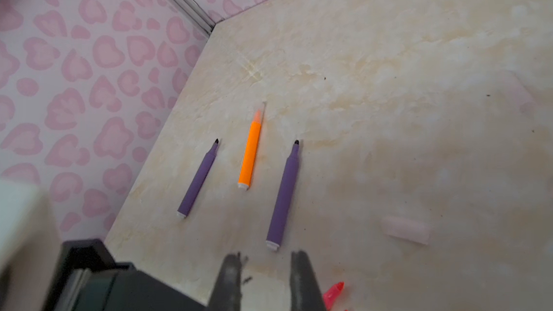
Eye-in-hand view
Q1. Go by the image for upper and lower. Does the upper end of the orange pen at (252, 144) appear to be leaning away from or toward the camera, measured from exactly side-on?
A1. Away.

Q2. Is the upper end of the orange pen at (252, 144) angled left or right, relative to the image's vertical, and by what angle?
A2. 12° right.

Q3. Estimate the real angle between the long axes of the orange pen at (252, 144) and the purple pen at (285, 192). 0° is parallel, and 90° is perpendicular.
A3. 10°.

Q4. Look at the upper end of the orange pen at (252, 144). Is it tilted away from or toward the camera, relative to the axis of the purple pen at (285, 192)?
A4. Away.

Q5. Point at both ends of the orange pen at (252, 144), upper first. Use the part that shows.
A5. (261, 102) and (242, 188)

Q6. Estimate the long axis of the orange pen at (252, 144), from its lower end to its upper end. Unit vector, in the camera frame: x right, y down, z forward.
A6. [0.15, -0.85, 0.51]

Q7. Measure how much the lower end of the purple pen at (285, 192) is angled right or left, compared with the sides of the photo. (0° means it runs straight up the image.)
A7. 14° left.

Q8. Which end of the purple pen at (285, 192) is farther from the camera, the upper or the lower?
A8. Upper.

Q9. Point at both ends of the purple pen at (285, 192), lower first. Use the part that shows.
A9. (271, 249) and (298, 140)

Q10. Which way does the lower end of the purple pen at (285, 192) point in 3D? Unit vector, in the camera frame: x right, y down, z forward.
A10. [-0.27, 0.88, -0.38]

